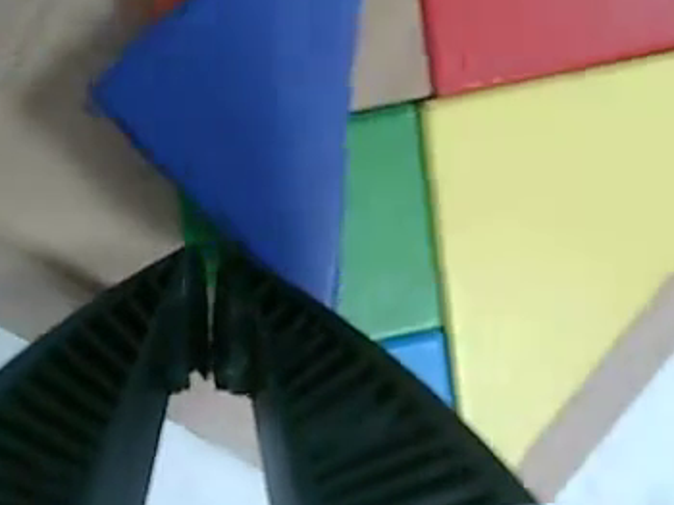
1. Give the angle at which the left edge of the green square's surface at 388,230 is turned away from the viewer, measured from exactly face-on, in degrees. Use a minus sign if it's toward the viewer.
-10
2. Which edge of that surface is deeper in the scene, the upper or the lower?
lower
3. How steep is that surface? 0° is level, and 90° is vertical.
2 degrees
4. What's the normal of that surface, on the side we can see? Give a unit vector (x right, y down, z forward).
x=0.12, y=0.28, z=-0.95
